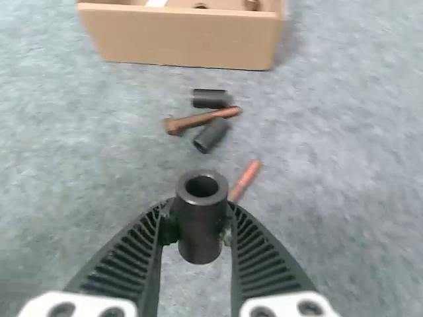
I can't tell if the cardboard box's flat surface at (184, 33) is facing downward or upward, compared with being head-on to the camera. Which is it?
downward
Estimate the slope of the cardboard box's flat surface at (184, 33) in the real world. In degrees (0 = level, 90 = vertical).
89°
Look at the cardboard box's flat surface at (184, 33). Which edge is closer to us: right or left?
the right edge
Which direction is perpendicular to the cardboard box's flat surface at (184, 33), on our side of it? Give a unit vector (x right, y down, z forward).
x=-0.11, y=0.90, z=-0.43
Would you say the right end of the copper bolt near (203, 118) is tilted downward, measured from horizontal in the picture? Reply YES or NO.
NO
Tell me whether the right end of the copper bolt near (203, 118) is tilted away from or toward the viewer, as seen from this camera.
away from the viewer
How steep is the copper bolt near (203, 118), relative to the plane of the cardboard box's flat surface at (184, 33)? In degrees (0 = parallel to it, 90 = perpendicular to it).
27°
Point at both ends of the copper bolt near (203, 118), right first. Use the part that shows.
(240, 107) and (166, 128)
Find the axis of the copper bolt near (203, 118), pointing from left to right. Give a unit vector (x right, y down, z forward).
x=0.94, y=-0.30, z=0.19
